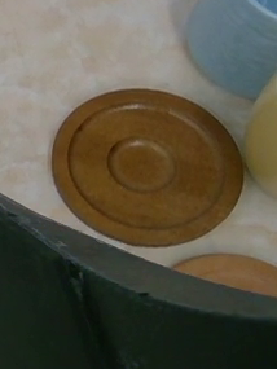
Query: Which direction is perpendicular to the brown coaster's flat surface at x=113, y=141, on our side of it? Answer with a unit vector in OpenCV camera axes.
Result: (0.14, -0.27, -0.95)
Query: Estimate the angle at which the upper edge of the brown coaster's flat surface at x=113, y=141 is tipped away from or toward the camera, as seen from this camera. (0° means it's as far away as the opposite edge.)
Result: 20° away from the camera
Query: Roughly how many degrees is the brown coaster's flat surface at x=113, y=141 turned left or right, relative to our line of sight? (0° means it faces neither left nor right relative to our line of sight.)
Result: 7° right
